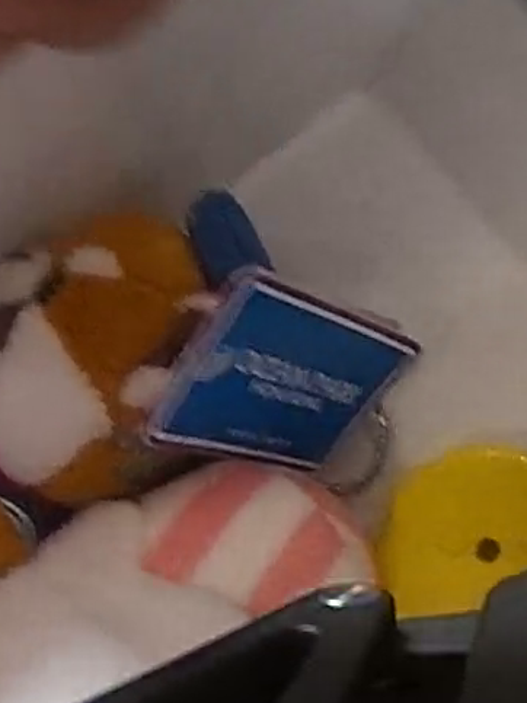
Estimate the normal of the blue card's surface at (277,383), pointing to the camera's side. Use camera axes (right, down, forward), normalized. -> [0.51, 0.60, -0.61]
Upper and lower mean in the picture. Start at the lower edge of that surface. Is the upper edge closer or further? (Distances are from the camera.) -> closer
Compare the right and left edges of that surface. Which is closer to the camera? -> left
